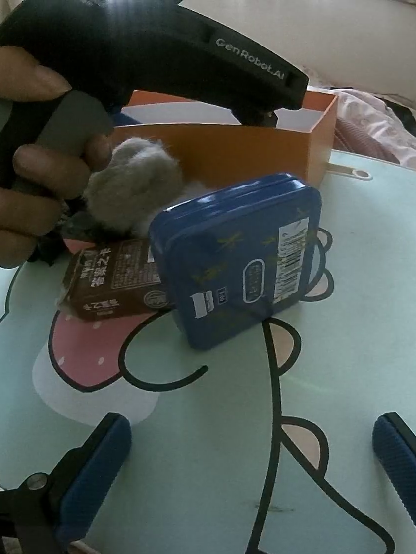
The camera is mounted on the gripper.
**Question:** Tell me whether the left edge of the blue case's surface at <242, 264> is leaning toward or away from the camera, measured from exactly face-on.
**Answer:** Toward

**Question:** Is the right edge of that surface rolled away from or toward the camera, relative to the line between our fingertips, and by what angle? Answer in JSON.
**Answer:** {"direction": "away", "degrees": 29}

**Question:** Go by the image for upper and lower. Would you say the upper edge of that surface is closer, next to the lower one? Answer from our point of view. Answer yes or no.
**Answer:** Yes

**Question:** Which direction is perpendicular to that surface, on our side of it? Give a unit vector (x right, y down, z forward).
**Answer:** (0.41, 0.58, -0.70)

